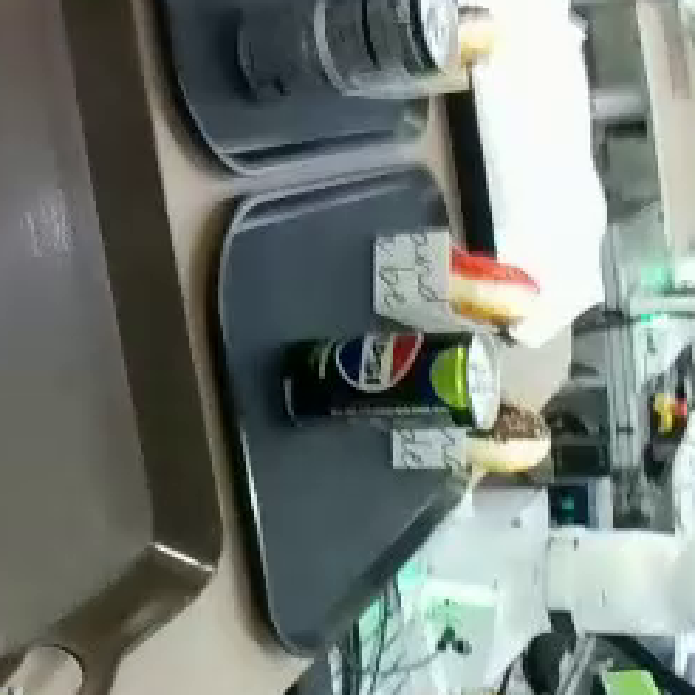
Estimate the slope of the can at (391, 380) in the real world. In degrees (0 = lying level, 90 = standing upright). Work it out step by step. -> Ends: left (283, 382); right (498, 377)
Axis, right to left (right, down, forward): x=-0.87, y=0.04, z=0.49
Up: x=0.89, y=-0.03, z=-0.45
Result: 88°
